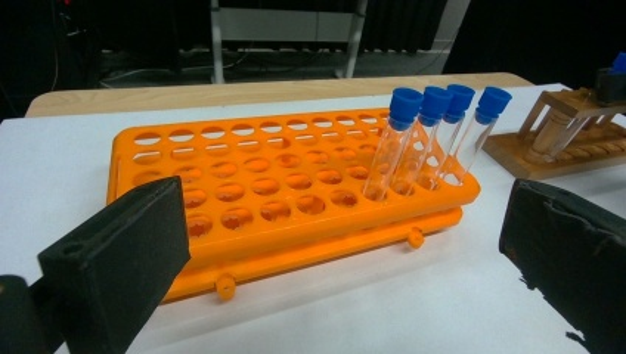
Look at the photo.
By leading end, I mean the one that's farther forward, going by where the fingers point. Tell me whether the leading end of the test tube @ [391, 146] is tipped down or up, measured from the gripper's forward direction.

Down

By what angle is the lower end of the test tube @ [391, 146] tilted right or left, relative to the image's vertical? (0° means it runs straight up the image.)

Left by 20°

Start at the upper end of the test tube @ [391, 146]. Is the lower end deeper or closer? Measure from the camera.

Deeper

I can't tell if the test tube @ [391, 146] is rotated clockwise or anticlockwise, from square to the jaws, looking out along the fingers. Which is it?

Clockwise

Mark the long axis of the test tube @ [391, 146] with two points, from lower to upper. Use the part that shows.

[371, 199] and [411, 89]

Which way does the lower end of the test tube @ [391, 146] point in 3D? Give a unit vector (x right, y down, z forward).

[-0.13, 0.73, 0.67]

